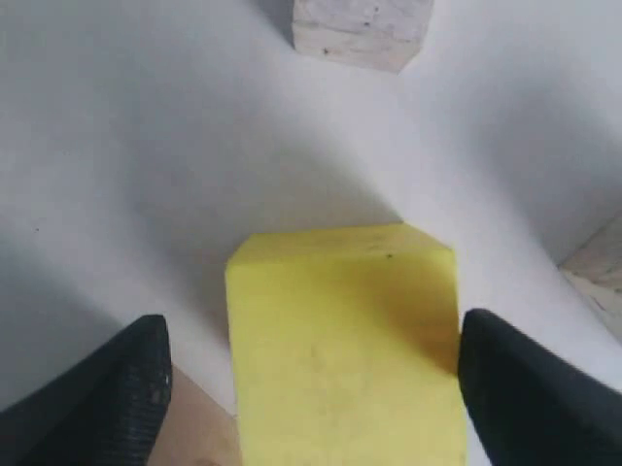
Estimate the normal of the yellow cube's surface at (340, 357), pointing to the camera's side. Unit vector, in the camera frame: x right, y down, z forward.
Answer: (0.02, 0.11, -0.99)
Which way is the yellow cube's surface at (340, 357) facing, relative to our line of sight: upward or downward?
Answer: downward
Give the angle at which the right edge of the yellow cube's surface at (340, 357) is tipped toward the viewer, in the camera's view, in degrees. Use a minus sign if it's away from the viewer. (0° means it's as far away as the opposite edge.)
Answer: -5
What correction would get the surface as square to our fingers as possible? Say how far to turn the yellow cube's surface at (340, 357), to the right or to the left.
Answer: 0 degrees
